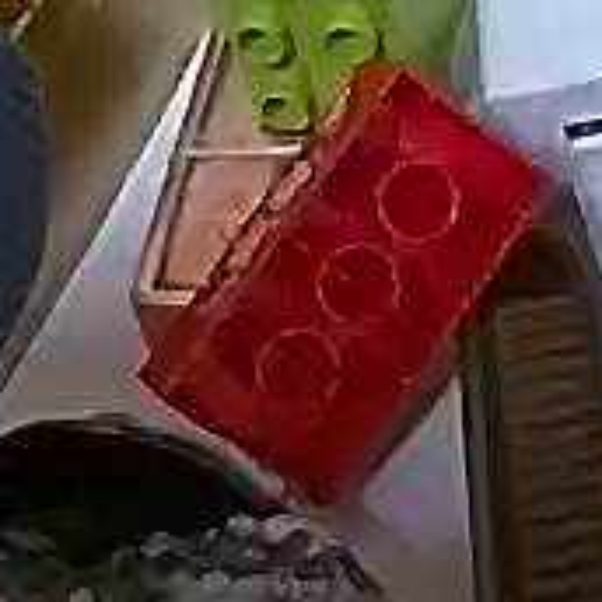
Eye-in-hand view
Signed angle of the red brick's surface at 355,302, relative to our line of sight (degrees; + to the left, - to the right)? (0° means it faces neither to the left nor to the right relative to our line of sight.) -11
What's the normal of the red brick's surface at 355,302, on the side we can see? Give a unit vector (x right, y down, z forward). [0.17, 0.09, -0.98]
